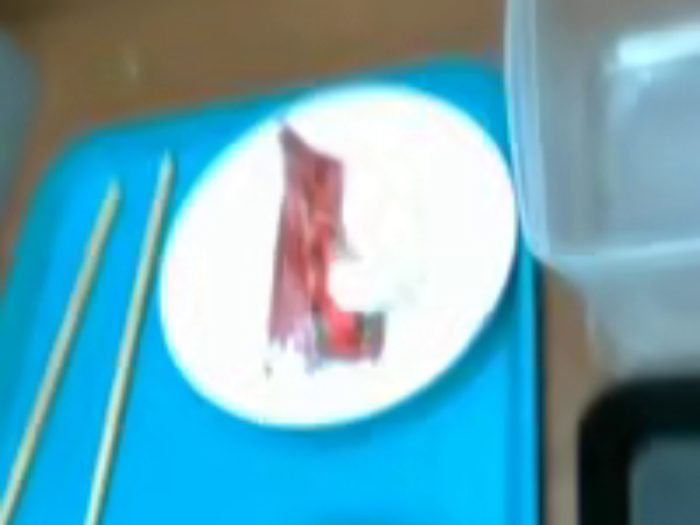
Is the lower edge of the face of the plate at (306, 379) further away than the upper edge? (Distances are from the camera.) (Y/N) N
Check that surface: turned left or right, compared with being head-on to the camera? left
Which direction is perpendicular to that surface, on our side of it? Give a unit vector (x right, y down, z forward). x=-0.39, y=-0.48, z=-0.79
